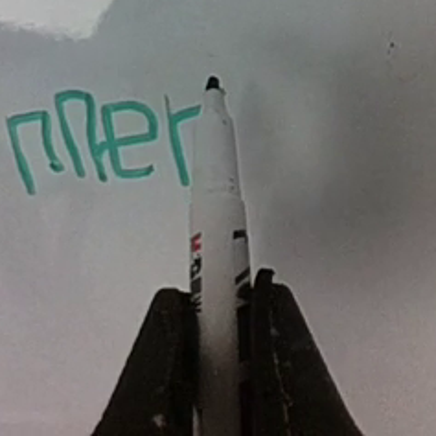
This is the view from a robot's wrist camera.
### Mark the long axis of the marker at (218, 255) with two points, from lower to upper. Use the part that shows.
(220, 435) and (216, 76)

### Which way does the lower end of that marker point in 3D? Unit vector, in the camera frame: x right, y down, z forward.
x=0.01, y=0.65, z=-0.76

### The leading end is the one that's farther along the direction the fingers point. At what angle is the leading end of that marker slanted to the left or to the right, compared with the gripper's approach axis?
0 degrees

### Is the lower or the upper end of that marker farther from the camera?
upper

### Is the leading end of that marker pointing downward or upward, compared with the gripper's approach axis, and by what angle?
down by 5 degrees

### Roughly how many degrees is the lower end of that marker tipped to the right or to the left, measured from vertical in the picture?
right by 1 degree

